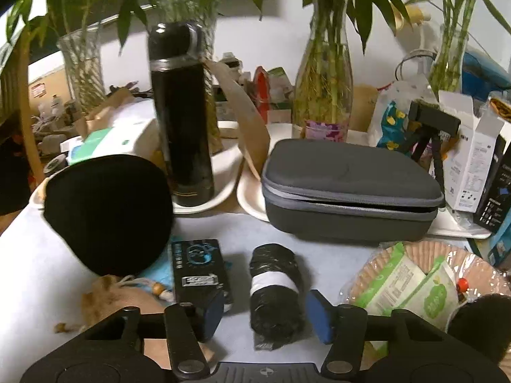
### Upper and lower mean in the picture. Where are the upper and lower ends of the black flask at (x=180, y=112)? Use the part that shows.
(x=172, y=21) and (x=196, y=205)

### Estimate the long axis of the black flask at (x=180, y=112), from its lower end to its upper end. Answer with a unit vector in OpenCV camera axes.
(0.01, -0.78, -0.62)

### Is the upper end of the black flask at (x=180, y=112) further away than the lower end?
no

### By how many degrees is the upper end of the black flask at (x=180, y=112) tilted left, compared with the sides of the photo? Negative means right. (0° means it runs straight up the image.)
7

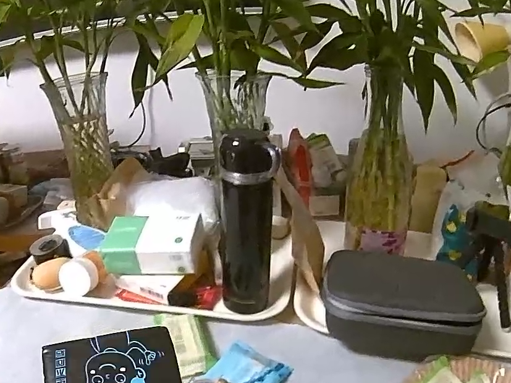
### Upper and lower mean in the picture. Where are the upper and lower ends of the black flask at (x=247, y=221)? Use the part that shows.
(x=248, y=129) and (x=242, y=313)

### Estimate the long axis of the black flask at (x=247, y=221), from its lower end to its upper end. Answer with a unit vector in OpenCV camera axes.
(0.04, -0.91, -0.41)

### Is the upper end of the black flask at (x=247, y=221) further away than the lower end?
no

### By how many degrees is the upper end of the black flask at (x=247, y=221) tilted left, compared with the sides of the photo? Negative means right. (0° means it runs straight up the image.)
-2

